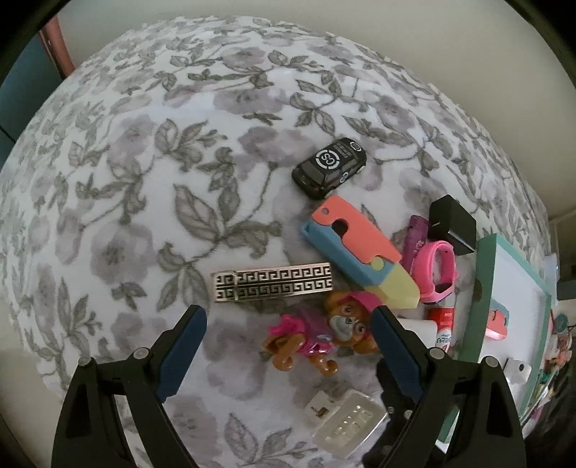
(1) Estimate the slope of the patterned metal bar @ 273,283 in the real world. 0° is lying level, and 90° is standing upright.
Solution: 0°
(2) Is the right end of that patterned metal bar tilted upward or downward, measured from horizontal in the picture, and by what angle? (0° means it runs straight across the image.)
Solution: upward by 7°
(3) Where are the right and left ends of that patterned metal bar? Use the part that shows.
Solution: 333,274 and 212,290
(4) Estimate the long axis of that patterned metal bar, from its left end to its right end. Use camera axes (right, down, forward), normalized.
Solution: x=0.98, y=-0.10, z=0.15
